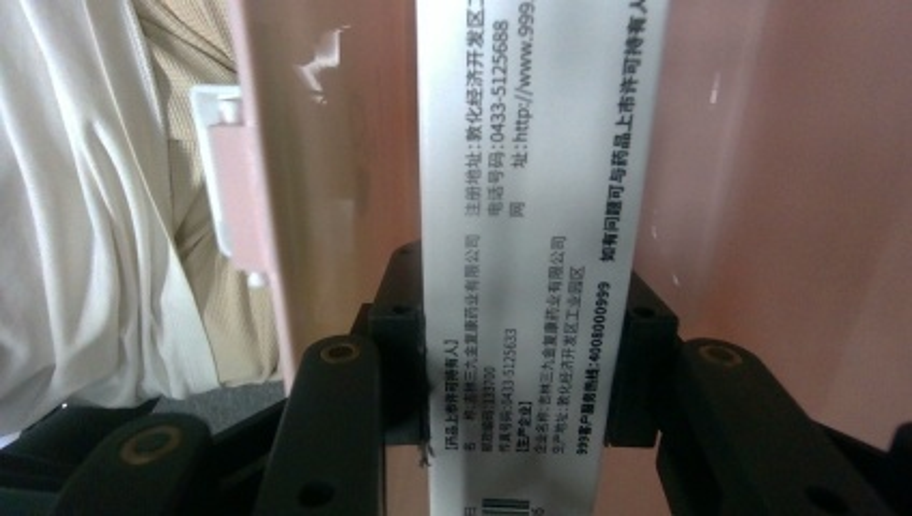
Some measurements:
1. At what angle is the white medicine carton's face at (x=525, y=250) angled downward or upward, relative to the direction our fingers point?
Down by 4°.
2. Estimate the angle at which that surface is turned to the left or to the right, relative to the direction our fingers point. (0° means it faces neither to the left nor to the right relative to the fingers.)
Left by 1°.
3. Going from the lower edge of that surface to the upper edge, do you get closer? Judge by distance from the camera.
Yes.
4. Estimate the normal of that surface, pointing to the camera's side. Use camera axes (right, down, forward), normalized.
(-0.02, 0.38, -0.93)
